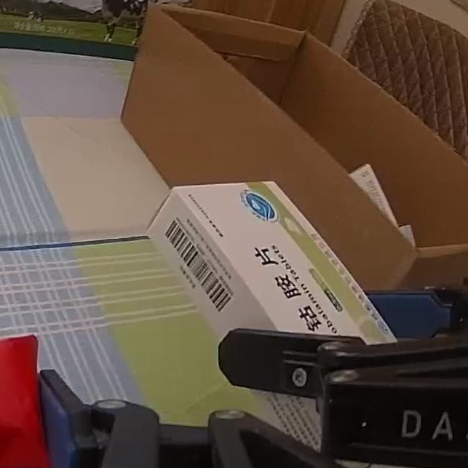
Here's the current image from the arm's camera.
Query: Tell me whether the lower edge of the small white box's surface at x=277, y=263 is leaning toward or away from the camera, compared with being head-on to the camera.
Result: Toward.
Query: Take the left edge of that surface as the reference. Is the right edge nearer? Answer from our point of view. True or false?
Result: False.
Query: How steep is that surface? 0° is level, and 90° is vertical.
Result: 7 deg.
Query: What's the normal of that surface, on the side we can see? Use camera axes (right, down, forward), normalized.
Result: x=0.53, y=-0.68, z=-0.51
